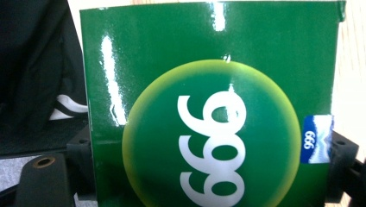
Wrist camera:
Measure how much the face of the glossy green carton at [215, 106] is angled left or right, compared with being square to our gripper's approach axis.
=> left by 1°
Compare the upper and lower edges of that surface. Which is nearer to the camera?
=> upper
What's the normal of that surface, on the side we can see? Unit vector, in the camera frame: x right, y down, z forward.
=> (-0.01, 0.16, -0.99)
